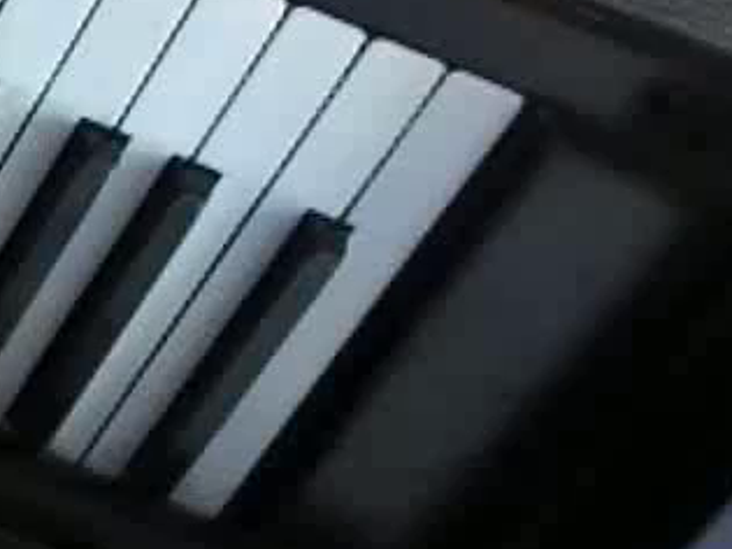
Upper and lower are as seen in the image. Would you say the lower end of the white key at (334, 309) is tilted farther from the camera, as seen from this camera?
yep
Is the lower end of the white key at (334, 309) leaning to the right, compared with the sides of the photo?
nope
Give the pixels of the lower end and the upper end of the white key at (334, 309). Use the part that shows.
(195, 514) and (487, 82)
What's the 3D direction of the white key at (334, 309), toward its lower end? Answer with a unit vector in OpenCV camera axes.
[-0.48, 0.86, 0.17]
